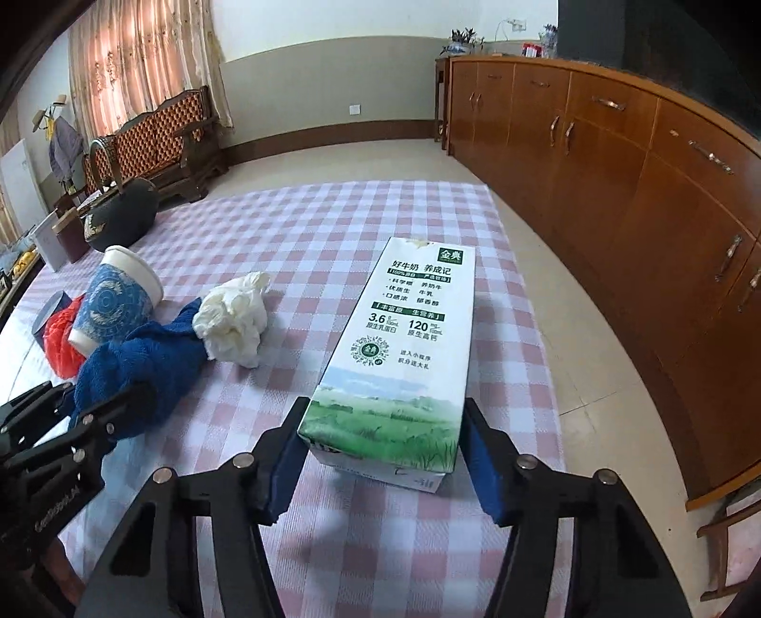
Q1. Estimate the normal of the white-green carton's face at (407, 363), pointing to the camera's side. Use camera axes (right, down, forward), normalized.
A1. x=-0.02, y=-0.70, z=-0.71

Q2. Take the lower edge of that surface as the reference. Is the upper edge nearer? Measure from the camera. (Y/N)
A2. N

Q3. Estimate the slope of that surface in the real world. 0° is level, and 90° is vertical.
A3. 2°

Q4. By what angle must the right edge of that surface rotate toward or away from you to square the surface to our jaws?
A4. turn it away from me by 1°

